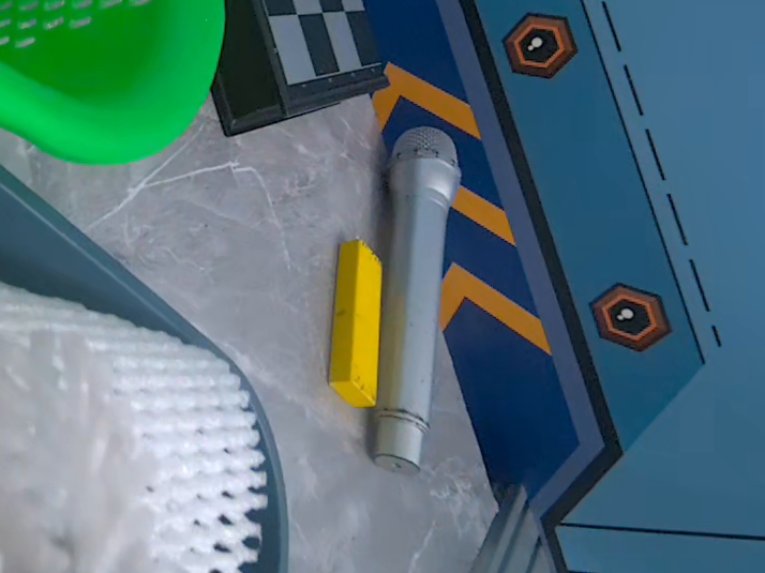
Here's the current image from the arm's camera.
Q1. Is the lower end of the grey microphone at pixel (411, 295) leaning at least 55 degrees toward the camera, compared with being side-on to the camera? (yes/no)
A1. no

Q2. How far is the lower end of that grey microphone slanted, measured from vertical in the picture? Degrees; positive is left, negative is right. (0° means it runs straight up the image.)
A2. 5

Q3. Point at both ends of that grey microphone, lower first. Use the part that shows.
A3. (396, 471) and (426, 127)

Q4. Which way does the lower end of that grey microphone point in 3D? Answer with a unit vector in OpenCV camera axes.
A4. [-0.12, 0.86, -0.49]

